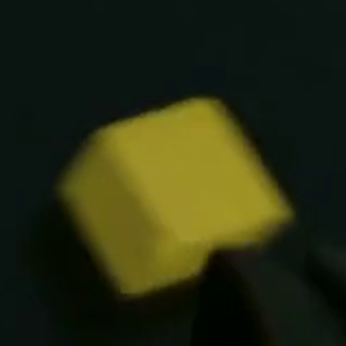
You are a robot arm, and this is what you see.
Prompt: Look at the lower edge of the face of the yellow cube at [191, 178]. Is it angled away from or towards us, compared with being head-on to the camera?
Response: towards

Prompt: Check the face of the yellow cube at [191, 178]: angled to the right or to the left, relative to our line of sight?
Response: right

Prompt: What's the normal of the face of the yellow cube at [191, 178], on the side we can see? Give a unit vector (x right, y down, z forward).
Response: [0.40, -0.42, -0.81]

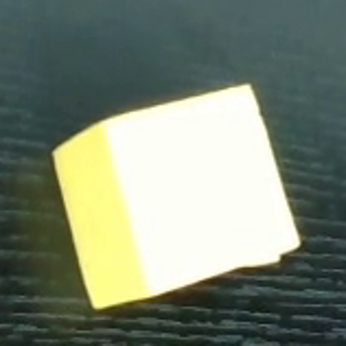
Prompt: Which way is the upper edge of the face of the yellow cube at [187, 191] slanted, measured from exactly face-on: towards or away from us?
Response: away

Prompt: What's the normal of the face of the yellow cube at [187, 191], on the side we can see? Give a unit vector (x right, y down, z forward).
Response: [0.39, -0.20, -0.90]

